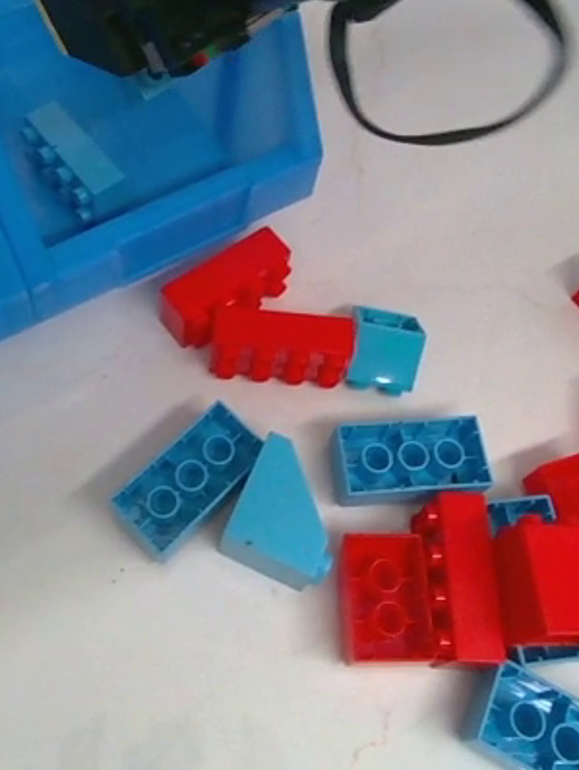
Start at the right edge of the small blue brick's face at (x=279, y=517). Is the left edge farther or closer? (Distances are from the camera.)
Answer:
closer
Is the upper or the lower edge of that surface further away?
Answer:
the upper edge
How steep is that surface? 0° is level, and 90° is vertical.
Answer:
0 degrees
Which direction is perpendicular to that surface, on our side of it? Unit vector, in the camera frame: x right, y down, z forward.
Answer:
x=0.16, y=-0.41, z=-0.90
